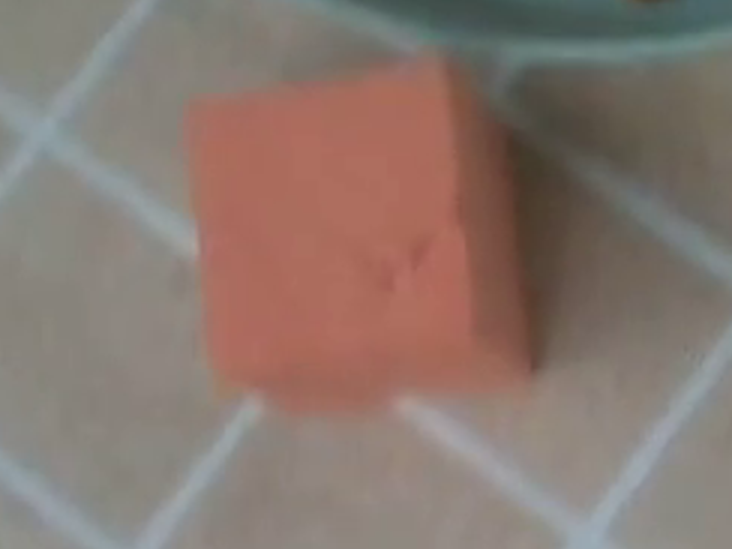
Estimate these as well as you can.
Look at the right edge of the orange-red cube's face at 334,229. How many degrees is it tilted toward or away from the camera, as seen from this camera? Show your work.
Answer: Normal (right, down, forward): (-0.25, -0.20, -0.95)
Result: 15° toward
